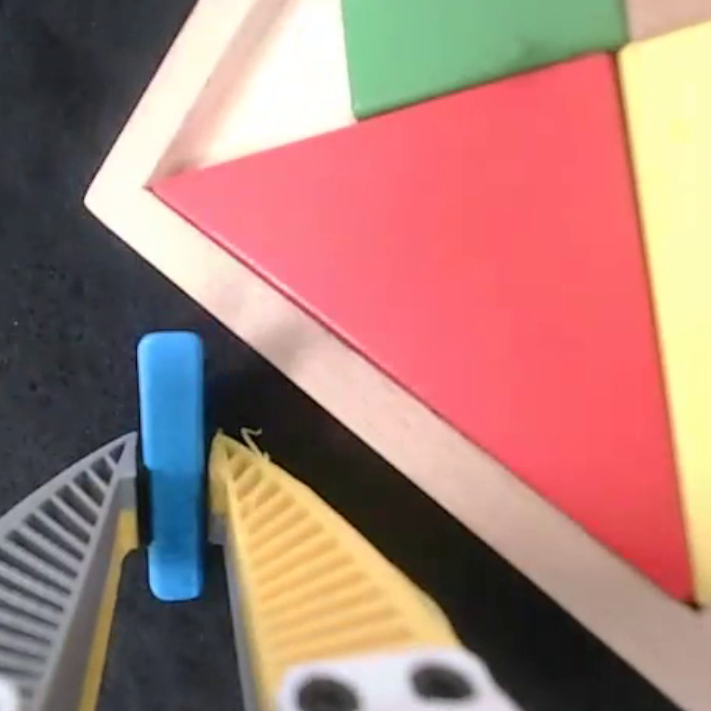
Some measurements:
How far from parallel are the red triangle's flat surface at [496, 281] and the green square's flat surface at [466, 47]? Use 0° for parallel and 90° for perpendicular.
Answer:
1°
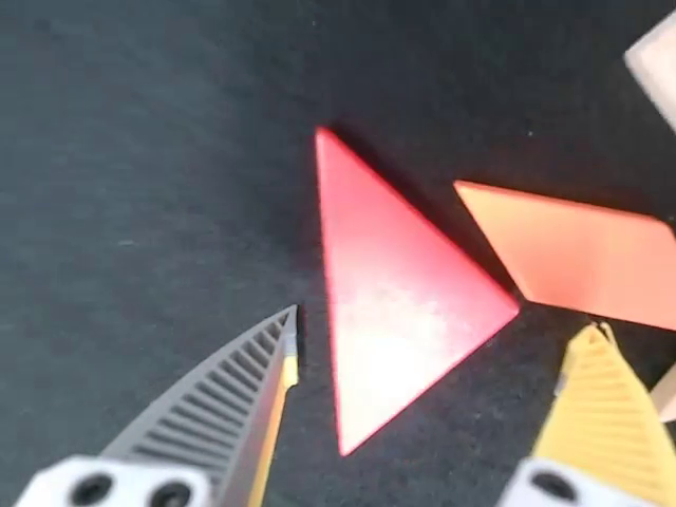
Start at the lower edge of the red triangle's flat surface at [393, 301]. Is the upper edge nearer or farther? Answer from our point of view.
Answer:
nearer
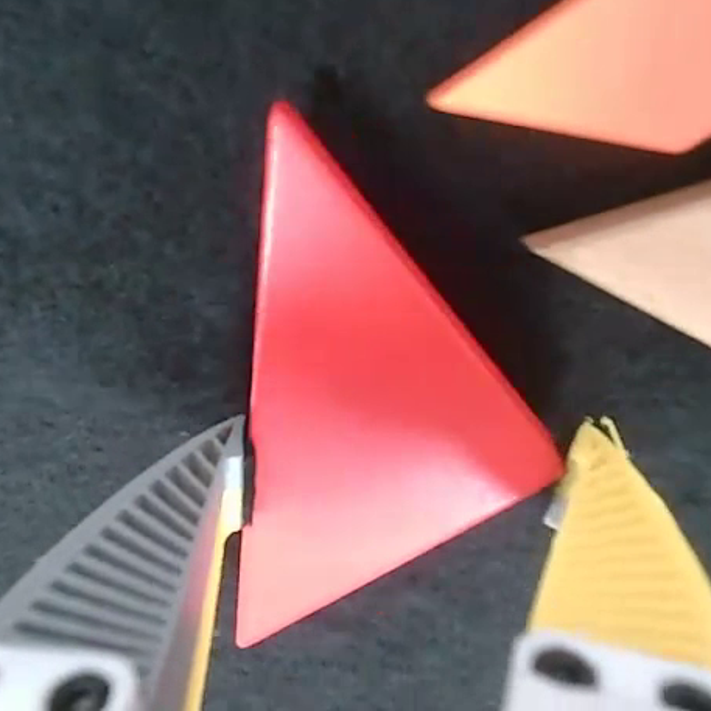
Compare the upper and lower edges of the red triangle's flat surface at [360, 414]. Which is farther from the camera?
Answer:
lower
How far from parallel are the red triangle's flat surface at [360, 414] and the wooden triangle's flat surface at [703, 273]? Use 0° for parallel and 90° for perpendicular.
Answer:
2°
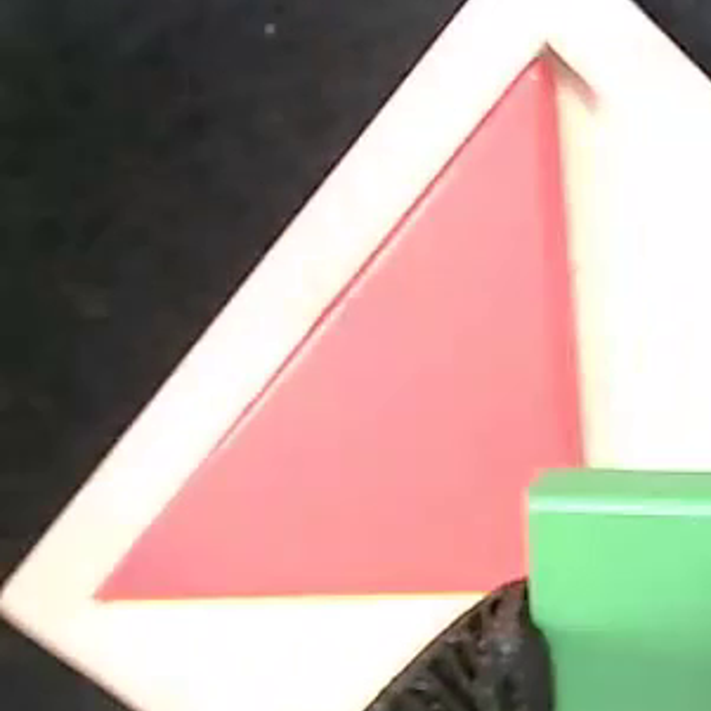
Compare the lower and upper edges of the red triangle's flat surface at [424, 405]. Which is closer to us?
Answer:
upper
